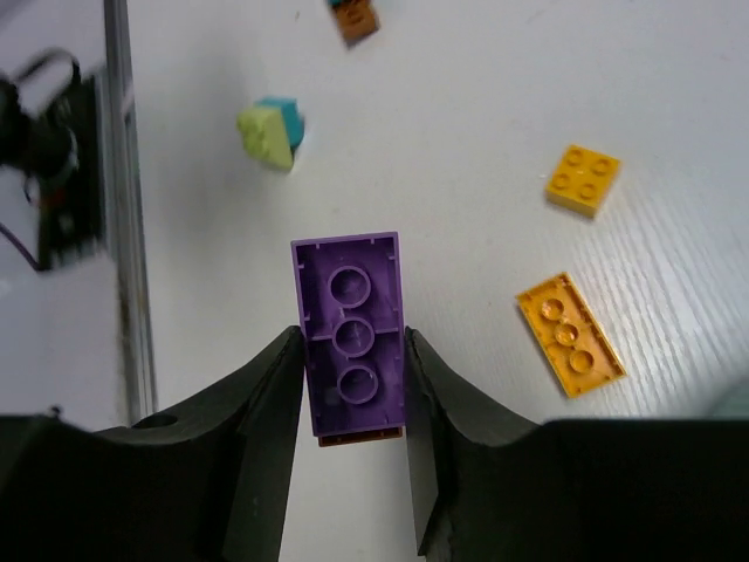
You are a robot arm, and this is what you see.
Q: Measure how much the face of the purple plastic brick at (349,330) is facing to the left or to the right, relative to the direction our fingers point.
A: 12° right.
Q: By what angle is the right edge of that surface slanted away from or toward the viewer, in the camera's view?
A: 5° away.
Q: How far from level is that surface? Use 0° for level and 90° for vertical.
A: 38°.
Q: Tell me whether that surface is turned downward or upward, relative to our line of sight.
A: Down.
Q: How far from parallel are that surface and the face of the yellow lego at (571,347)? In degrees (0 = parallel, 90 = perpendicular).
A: 39°.
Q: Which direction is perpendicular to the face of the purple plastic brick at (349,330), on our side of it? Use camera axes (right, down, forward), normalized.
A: [0.15, 0.10, -0.98]
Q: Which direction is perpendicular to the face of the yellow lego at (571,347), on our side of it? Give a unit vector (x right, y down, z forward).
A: [-0.44, -0.21, -0.87]
